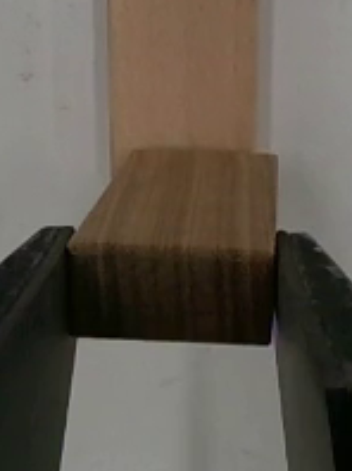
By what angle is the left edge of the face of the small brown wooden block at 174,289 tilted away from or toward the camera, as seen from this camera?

7 degrees away

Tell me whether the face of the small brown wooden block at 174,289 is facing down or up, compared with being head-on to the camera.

down

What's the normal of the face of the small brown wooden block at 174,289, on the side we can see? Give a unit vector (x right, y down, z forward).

x=-0.11, y=0.37, z=-0.92

